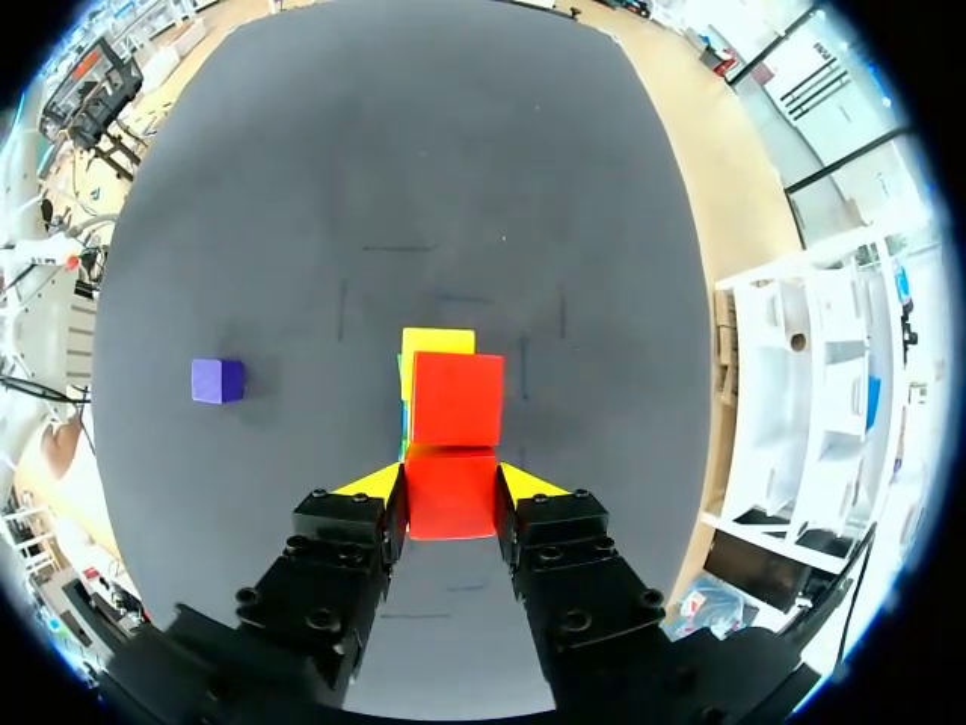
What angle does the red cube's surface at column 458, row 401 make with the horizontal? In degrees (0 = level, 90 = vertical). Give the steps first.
Normal (right, down, forward): x=0.18, y=0.03, z=-0.98
Up: x=0.19, y=-0.04, z=-0.98
Result: 4 degrees
